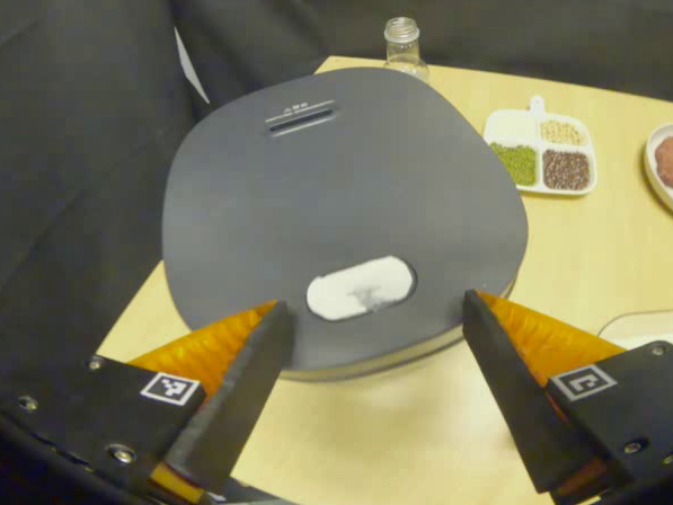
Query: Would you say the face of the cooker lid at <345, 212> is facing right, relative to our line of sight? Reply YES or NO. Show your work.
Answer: Normal (right, down, forward): [-0.22, -0.37, -0.90]
Result: NO
